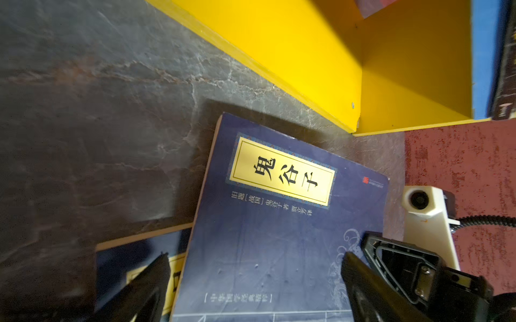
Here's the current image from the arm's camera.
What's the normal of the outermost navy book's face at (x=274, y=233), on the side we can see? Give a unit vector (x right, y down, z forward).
x=0.44, y=-0.03, z=-0.90

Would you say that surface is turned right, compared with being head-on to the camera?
yes

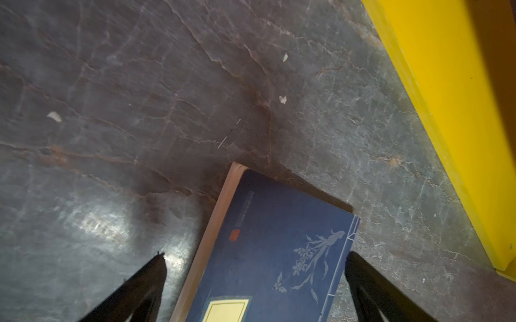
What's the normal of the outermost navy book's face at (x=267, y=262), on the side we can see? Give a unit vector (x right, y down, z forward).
x=0.43, y=0.08, z=-0.90

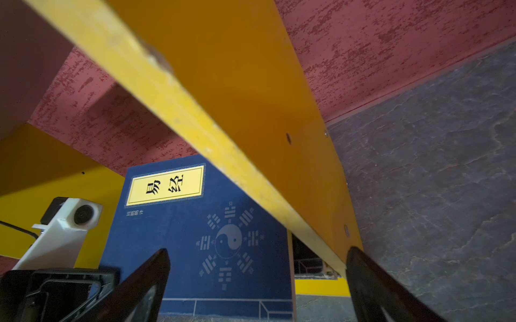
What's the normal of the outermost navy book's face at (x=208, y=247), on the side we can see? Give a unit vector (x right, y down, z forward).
x=-0.32, y=-0.48, z=-0.82

